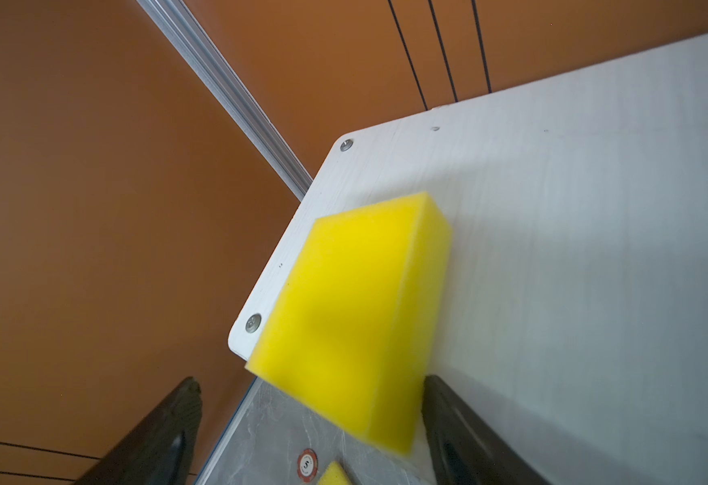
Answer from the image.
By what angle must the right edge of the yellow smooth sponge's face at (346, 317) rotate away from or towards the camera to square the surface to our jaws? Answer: turn it 35 degrees away from the camera
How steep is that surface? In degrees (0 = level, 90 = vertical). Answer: 2 degrees
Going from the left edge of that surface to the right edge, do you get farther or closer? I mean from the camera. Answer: closer
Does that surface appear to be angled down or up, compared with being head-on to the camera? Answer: up
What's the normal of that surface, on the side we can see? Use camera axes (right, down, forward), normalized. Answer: x=-0.46, y=-0.55, z=-0.69
